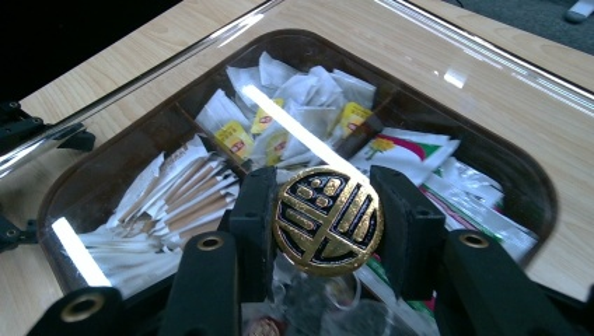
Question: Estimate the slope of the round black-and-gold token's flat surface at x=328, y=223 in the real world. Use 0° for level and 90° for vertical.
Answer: 2 degrees.

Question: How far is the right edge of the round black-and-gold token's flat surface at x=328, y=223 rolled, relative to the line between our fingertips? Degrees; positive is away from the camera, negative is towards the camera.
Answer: -5

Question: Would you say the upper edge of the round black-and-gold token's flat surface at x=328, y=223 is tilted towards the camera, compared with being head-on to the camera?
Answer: No.

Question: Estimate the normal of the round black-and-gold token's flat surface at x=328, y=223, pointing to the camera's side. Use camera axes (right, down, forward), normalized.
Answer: [-0.08, -0.49, -0.87]

